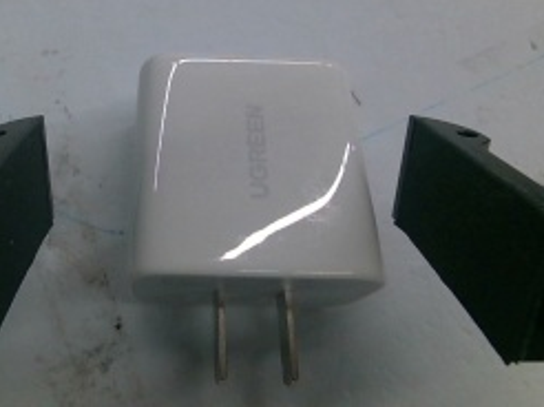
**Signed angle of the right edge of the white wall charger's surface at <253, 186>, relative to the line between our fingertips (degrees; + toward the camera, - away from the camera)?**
-3

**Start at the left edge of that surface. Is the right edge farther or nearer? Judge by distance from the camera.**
farther

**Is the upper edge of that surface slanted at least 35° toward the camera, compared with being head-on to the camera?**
no

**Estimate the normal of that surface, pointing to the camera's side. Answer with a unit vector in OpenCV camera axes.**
[0.22, -0.39, -0.89]

